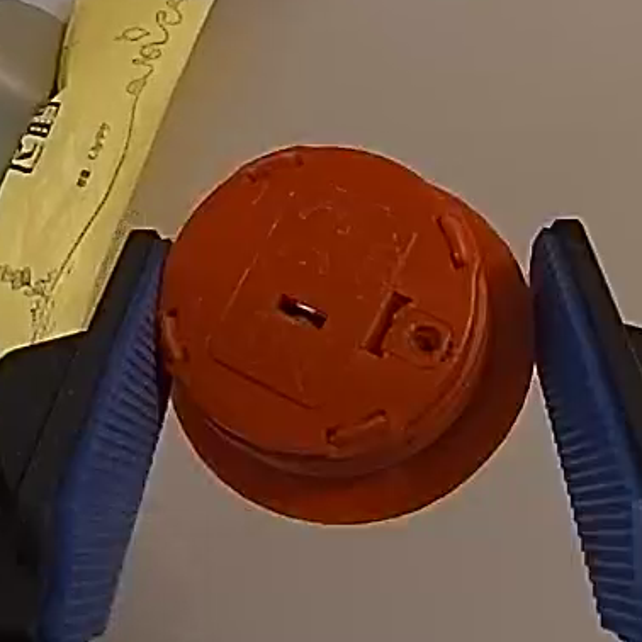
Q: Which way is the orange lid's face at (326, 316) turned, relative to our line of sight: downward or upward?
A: up
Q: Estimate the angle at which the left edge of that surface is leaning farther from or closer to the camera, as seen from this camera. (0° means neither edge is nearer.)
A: 8° farther
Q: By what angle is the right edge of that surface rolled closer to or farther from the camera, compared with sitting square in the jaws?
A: 7° closer
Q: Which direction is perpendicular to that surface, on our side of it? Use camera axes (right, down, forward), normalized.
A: [-0.14, -0.25, -0.96]
